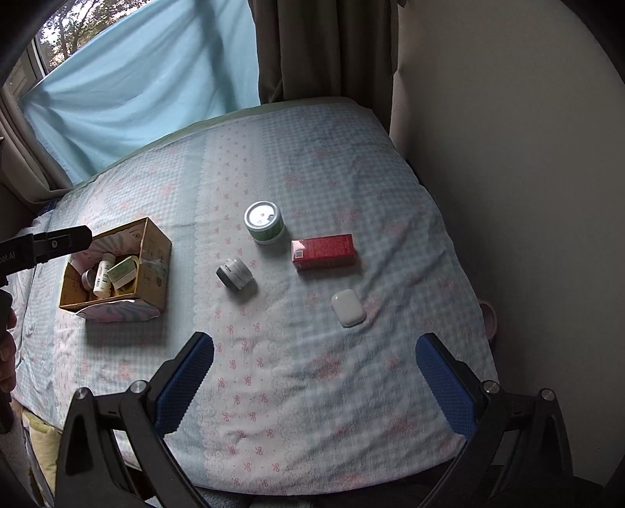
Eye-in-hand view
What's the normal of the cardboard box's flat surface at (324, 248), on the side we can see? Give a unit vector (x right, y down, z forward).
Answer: x=-0.13, y=-0.42, z=-0.90
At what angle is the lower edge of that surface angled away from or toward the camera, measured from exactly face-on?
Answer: Toward by 26°.
